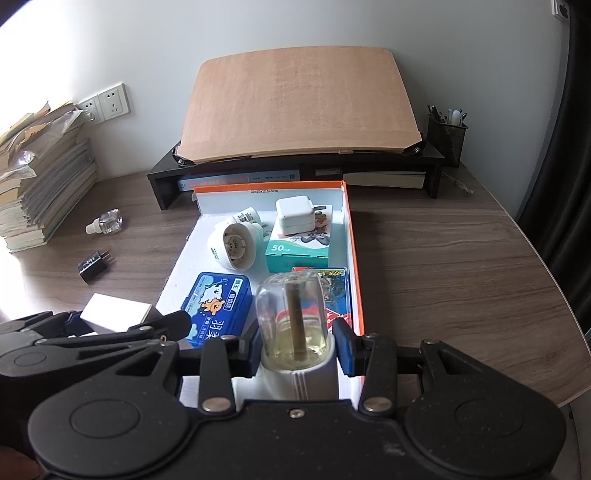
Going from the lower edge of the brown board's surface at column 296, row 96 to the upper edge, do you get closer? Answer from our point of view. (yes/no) No
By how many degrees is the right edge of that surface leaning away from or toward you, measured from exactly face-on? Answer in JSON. {"direction": "toward", "degrees": 7}
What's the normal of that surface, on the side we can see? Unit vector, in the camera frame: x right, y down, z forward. x=-0.08, y=-0.24, z=-0.97
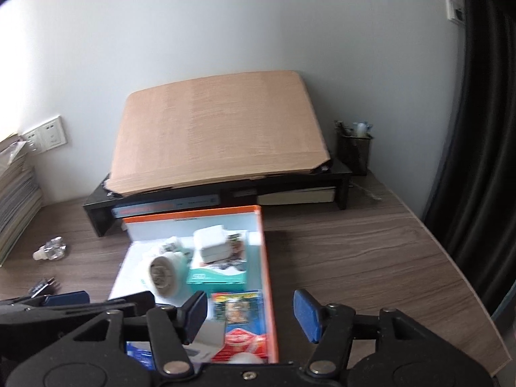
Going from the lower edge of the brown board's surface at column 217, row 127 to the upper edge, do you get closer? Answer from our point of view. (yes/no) No
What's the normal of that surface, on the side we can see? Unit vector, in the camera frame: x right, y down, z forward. x=0.01, y=-0.42, z=-0.91
